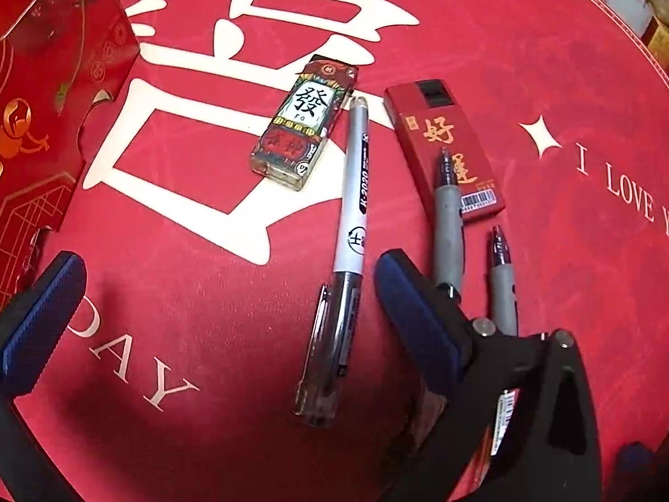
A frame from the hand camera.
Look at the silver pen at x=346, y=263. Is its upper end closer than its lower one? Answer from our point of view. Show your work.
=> Ends: upper x=360, y=96; lower x=311, y=425
Axis, lower to upper (right, down, forward): x=0.13, y=-0.95, z=0.29
Result: No
